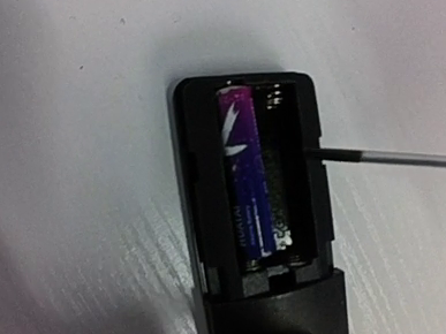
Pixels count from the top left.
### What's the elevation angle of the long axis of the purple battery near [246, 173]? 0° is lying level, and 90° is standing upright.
1°

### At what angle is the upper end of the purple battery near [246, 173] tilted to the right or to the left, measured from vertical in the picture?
to the left by 9°

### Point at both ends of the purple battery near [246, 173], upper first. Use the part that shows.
[232, 86] and [260, 259]

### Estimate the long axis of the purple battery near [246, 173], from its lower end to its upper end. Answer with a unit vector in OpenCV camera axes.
(-0.16, -0.99, 0.01)

